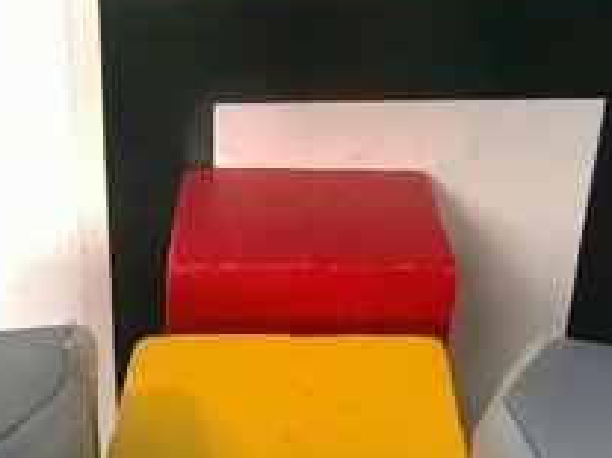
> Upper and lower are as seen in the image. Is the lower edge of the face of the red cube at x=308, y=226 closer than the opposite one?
yes
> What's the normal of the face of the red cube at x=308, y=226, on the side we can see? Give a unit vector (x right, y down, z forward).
(0.05, -0.92, -0.38)
